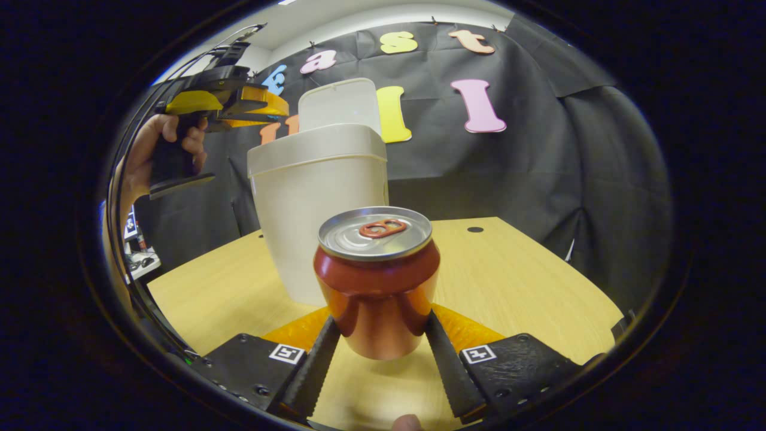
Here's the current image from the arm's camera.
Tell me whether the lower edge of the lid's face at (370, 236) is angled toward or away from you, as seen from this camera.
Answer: toward me
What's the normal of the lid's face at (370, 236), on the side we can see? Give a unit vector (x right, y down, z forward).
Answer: x=-0.05, y=-0.88, z=-0.46
